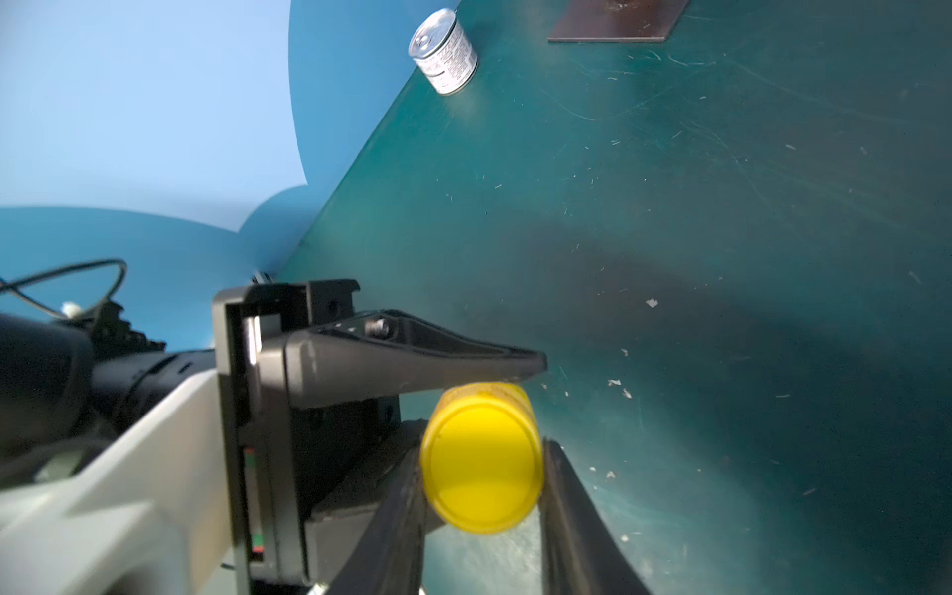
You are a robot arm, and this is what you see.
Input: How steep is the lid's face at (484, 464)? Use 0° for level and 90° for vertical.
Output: 35°
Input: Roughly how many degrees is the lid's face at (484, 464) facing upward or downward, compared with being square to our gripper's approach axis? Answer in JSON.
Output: {"direction": "up", "degrees": 28}
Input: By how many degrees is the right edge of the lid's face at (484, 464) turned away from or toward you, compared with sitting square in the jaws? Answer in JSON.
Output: {"direction": "toward", "degrees": 3}
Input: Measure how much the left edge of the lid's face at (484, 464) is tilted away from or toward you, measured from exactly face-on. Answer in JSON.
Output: {"direction": "away", "degrees": 2}
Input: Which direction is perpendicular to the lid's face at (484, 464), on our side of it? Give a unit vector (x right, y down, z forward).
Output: (-0.06, 0.03, -1.00)
